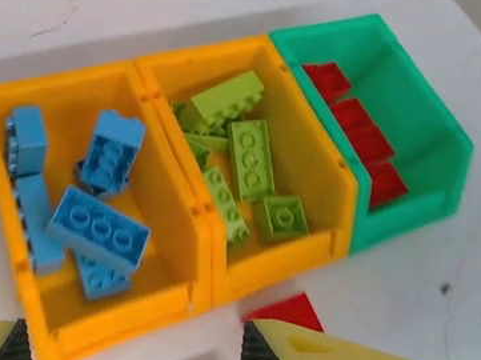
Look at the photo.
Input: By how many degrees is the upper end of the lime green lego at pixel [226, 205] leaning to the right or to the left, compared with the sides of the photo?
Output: 24° left
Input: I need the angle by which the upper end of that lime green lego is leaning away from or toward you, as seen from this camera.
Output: 14° toward
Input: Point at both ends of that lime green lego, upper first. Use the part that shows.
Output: [209, 168] and [243, 243]
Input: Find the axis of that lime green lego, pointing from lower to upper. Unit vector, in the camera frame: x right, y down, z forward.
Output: x=-0.39, y=-0.90, z=-0.21
